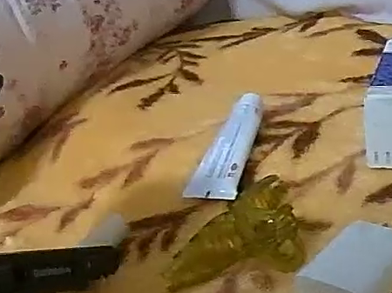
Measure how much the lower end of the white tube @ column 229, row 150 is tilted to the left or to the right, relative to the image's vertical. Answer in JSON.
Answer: {"direction": "left", "degrees": 26}
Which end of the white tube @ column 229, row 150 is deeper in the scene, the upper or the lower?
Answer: Upper.
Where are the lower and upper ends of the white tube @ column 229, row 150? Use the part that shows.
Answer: column 202, row 206 and column 257, row 94
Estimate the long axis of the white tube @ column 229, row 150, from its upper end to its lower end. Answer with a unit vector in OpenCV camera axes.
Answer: x=-0.36, y=0.65, z=-0.67
